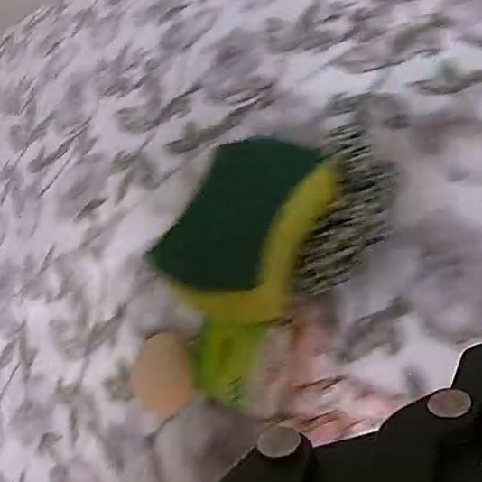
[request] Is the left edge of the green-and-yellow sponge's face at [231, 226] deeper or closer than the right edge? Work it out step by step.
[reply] Normal (right, down, forward): (-0.40, -0.62, -0.68)
Result: Deeper
